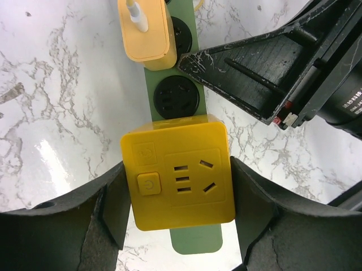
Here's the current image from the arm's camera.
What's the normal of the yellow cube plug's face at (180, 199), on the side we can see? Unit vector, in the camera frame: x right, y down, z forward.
x=-0.04, y=0.12, z=-0.99

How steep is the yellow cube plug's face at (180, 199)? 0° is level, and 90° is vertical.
22 degrees

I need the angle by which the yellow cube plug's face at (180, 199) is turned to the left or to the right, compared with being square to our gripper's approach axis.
2 degrees left

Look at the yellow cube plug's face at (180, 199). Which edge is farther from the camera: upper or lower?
lower

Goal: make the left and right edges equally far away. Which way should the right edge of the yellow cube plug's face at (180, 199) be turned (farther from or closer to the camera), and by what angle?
turn it 2 degrees farther from the camera

